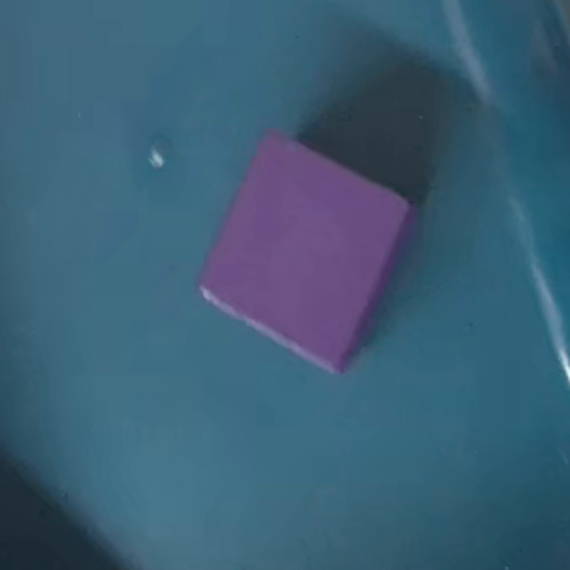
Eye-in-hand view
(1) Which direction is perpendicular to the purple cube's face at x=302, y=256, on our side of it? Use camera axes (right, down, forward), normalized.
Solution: x=-0.18, y=0.04, z=-0.98
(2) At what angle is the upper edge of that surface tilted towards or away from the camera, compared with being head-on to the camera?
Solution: Towards by 1°.
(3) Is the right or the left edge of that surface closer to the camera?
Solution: Right.
